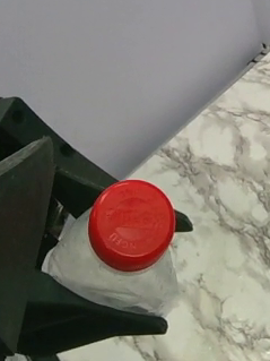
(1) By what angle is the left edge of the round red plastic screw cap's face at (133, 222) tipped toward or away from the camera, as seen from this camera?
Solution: toward by 7°
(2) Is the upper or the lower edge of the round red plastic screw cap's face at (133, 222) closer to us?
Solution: lower
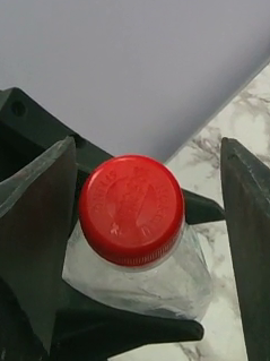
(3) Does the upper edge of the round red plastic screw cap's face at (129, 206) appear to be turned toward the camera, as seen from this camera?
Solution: no
